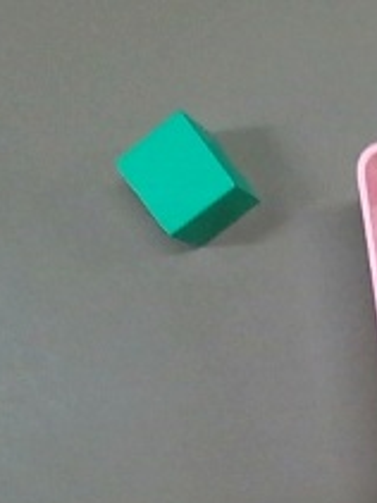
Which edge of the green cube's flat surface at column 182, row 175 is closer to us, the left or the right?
right
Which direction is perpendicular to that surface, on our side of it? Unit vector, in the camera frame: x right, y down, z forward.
[-0.34, -0.07, -0.94]
